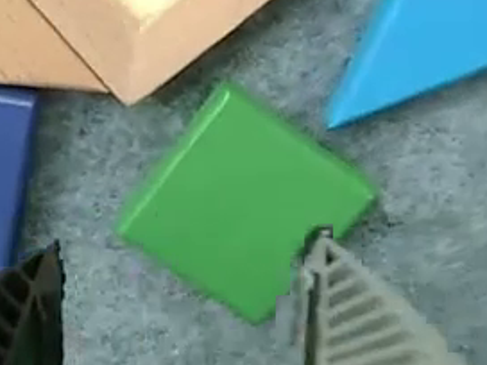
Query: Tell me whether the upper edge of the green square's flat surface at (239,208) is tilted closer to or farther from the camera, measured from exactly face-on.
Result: closer
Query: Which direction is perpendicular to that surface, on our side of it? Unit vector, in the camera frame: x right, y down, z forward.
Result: x=-0.16, y=0.46, z=-0.87
